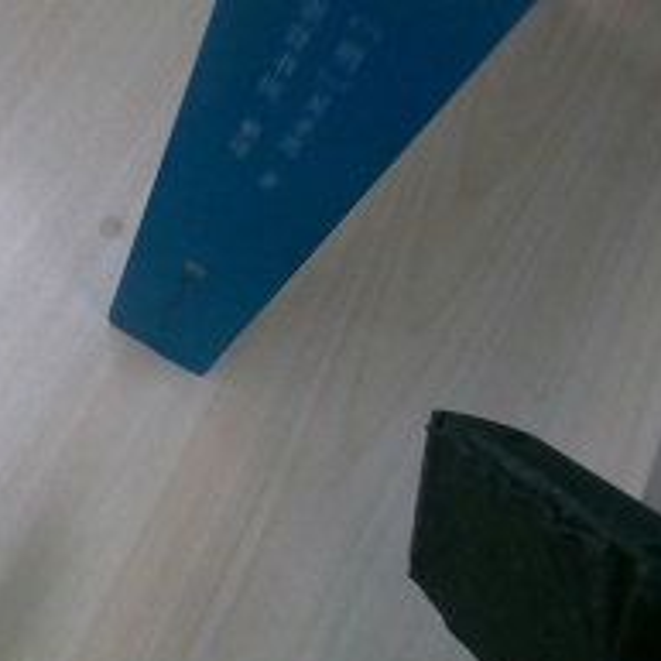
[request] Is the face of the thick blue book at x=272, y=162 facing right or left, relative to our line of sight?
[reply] left
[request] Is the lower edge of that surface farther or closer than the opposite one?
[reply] farther
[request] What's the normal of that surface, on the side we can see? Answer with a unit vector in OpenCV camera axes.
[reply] (-0.39, 0.79, -0.47)
